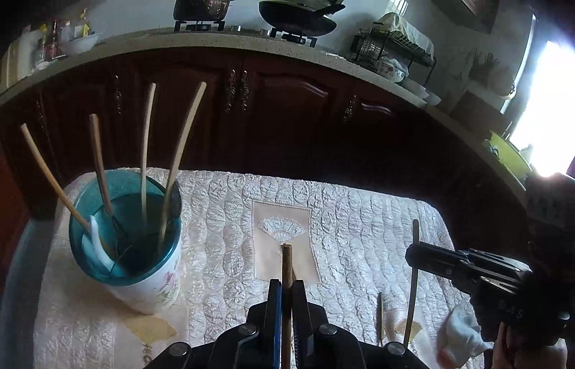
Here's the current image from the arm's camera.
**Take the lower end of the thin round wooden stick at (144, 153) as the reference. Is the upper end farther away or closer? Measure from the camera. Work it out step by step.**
Ends: upper (153, 82); lower (145, 225)
Axis, lower to upper (right, down, forward): x=0.20, y=-0.96, z=-0.21
Result: Closer.

